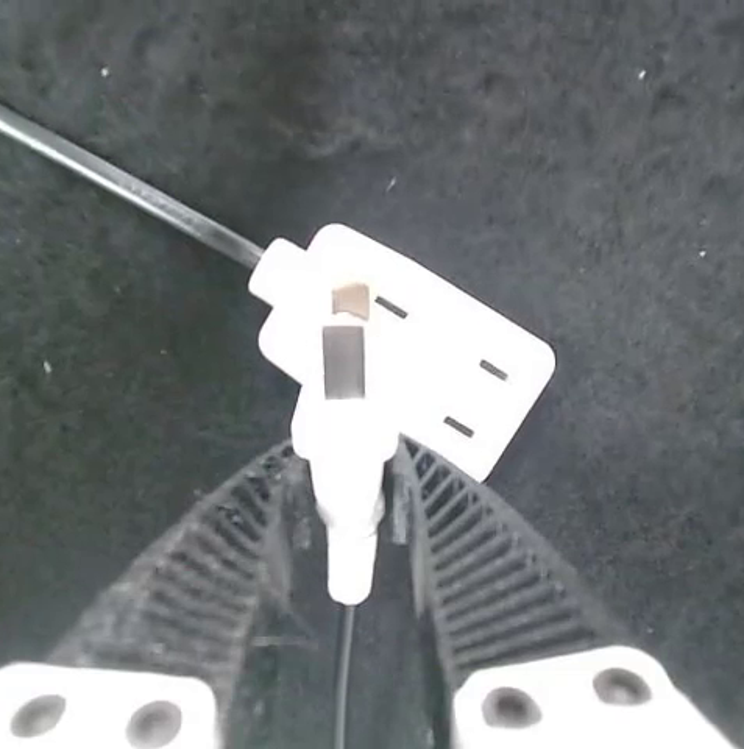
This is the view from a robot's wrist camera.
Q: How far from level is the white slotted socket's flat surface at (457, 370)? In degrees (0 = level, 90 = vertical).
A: 6 degrees
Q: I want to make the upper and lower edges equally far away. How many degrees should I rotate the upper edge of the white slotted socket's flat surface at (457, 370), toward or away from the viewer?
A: 0 degrees
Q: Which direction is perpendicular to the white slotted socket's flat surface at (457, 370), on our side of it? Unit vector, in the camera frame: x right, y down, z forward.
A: x=-0.03, y=0.01, z=-1.00
